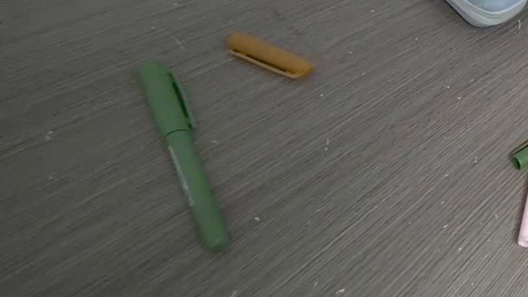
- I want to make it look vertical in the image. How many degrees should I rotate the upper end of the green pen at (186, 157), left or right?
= turn it right by 19°
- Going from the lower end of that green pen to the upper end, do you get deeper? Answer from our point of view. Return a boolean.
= true
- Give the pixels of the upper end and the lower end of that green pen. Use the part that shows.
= (152, 60) and (217, 251)
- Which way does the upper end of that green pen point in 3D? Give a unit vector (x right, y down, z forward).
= [-0.30, -0.81, 0.51]
